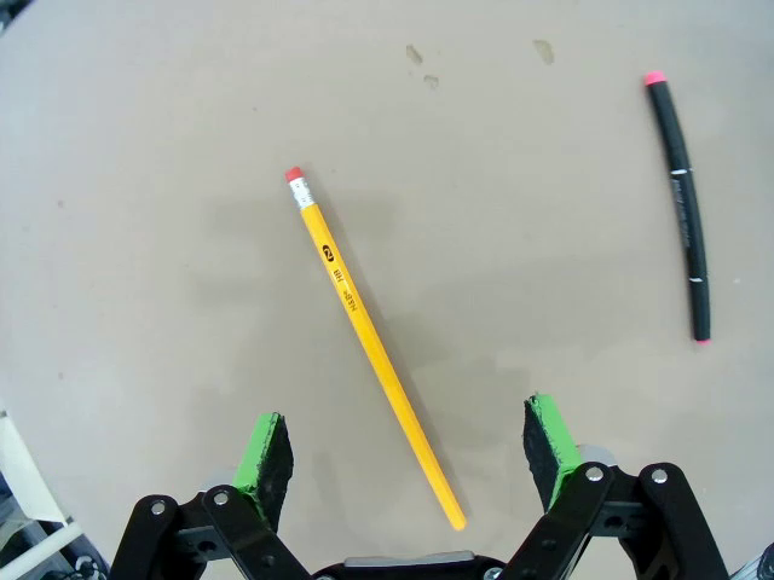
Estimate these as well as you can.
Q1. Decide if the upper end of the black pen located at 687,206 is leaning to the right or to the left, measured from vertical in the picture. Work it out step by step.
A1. Ends: upper 652,71; lower 701,344
Result: Left.

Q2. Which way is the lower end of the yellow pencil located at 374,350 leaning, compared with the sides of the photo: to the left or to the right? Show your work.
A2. Ends: lower 461,529; upper 291,169
Result: Right.

